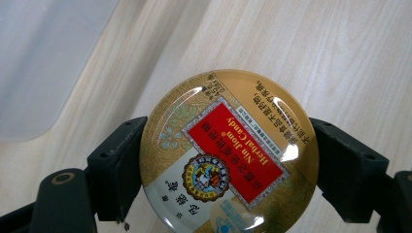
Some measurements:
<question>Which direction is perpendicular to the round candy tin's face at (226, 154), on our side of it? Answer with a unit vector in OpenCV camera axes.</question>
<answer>x=-0.02, y=-0.05, z=-1.00</answer>
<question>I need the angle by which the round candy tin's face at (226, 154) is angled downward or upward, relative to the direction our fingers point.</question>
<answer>up by 20°</answer>
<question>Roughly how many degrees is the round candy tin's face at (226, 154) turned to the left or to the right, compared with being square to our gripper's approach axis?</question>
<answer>left by 1°</answer>
